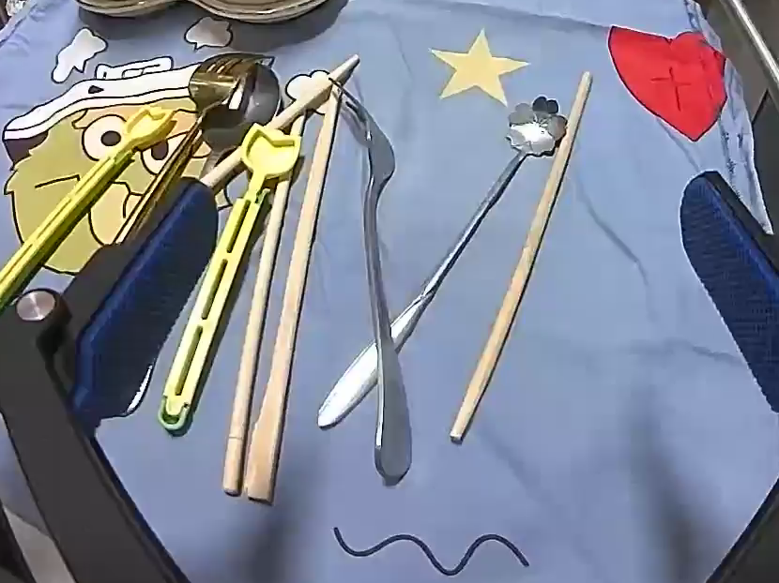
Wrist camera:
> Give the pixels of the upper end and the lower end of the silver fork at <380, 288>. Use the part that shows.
<372, 89> and <394, 484>
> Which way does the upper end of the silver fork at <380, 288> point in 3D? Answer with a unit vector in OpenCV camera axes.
x=-0.05, y=-0.87, z=0.49
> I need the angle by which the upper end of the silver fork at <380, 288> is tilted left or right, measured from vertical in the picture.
Left by 3 deg.
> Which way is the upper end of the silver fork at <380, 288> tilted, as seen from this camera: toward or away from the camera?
Away.
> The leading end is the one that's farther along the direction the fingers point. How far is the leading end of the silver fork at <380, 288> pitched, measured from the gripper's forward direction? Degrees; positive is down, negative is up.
-19
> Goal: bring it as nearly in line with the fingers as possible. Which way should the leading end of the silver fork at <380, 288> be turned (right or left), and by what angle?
Turn it right by 7 deg.
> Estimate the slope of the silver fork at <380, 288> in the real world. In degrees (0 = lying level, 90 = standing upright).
1 deg.
